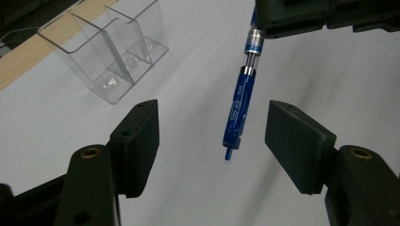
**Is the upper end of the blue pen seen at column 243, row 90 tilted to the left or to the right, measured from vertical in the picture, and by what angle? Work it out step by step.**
Ends: upper column 262, row 11; lower column 226, row 160
Result: right by 14°

